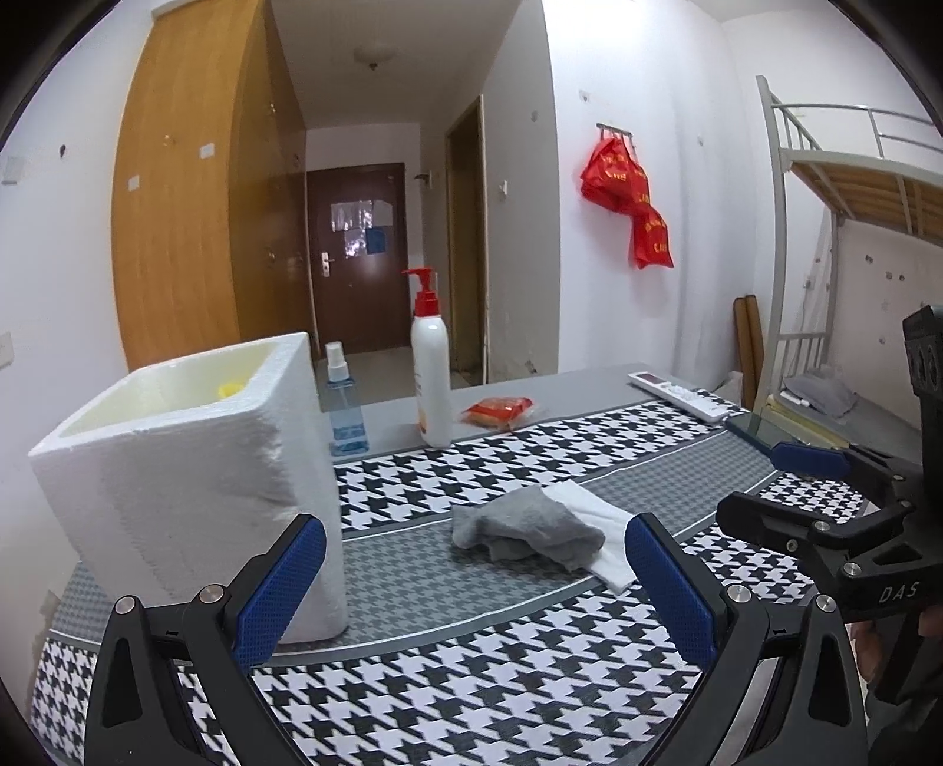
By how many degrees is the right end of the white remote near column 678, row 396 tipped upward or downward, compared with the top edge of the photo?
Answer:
26° down
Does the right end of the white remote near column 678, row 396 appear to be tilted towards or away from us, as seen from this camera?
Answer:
towards
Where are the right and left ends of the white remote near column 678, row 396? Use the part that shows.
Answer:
column 726, row 421 and column 628, row 372
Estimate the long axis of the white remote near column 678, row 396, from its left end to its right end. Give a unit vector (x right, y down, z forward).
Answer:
(0.35, 0.32, -0.88)
